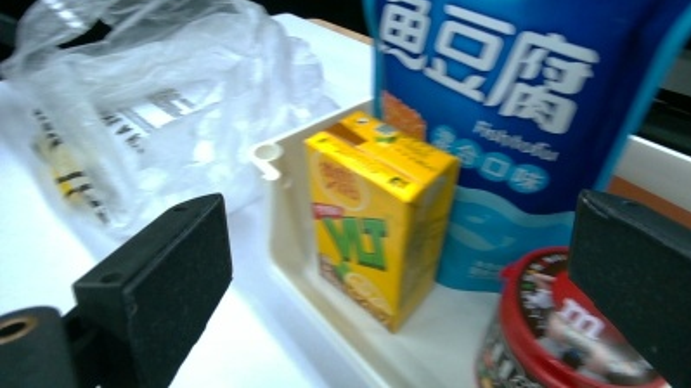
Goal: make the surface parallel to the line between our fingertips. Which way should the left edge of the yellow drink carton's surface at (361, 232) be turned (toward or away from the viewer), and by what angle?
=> Turn it 40° toward the viewer.
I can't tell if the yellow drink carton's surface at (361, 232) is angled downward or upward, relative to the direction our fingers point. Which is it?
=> Down.
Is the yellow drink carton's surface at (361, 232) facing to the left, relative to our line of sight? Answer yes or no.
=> Yes.
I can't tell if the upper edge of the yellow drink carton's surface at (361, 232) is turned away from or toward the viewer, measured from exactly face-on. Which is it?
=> Toward.
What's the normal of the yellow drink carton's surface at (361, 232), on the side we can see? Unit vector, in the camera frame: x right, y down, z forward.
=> x=-0.68, y=0.49, z=-0.54
